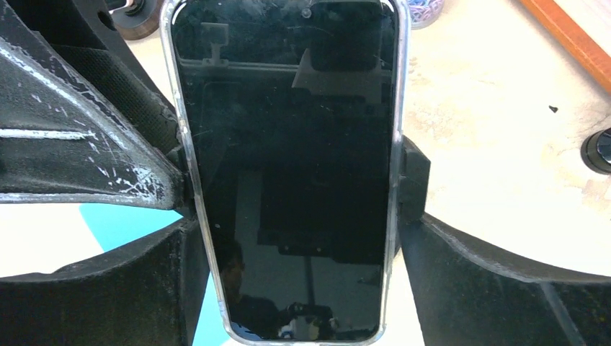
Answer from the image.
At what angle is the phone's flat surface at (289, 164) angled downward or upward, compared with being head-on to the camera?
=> downward by 22°
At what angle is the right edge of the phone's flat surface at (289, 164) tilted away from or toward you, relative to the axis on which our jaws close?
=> toward me by 2°
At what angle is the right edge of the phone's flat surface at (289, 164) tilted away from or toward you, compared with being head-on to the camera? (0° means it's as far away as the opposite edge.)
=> toward me by 6°
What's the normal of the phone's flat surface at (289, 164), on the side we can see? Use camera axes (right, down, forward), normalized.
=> [-0.05, 0.40, -0.91]
